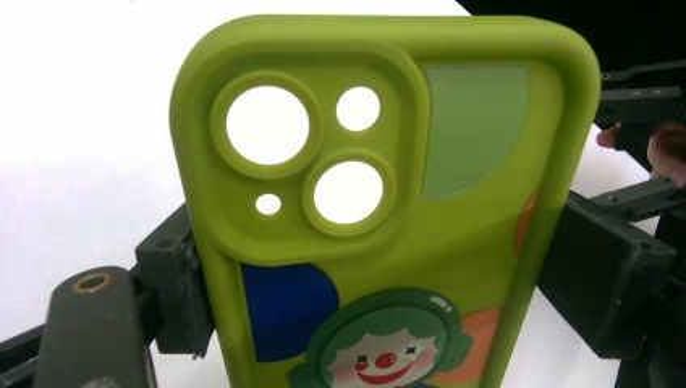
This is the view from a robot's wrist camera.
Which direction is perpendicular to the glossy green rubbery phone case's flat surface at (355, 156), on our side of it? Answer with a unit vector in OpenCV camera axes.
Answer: [0.17, 0.44, -0.88]
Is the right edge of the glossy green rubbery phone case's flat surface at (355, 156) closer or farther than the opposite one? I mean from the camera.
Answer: farther
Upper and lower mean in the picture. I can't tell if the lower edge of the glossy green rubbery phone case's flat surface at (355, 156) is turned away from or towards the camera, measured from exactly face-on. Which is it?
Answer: away from the camera
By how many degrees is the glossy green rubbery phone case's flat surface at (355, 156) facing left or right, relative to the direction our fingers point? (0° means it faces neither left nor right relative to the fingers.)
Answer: 10° right
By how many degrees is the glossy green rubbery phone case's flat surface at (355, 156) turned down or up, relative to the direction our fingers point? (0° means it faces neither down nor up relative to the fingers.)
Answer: 9° down
